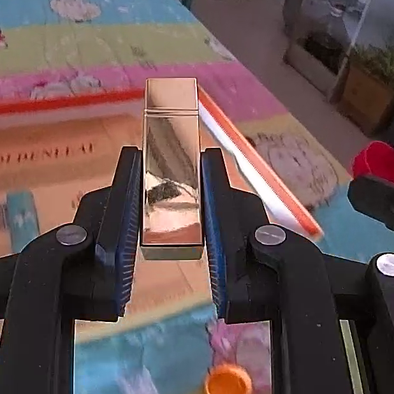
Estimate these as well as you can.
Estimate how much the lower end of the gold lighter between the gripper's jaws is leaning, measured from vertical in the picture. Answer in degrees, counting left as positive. -1
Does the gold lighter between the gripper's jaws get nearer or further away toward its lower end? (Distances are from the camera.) Nearer.
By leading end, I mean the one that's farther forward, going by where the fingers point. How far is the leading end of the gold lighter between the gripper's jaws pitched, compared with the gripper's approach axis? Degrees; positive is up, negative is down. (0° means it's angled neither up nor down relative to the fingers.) 32
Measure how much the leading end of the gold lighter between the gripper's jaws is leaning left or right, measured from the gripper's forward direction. 1° left.
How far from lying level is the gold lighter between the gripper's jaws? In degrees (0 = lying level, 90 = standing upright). 18°.
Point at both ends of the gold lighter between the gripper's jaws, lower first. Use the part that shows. (173, 259) and (169, 78)
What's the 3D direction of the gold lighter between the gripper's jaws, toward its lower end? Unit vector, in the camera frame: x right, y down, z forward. (0.05, 0.93, -0.37)
